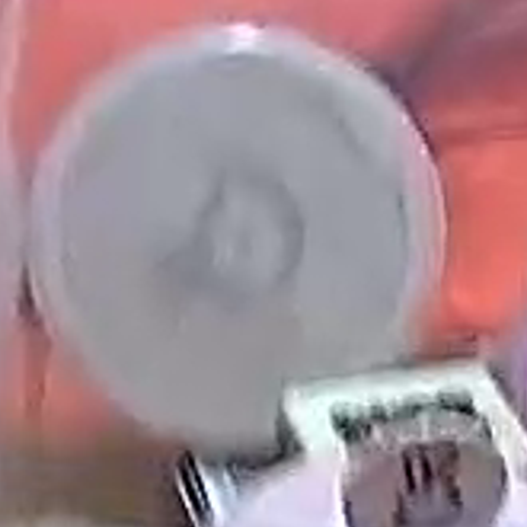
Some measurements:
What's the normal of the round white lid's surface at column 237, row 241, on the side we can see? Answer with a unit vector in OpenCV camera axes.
(0.08, 0.05, -1.00)
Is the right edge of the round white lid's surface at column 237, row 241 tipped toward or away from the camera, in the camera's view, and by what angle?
Away from the camera by 4°
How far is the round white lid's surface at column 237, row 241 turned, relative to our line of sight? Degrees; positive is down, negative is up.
2
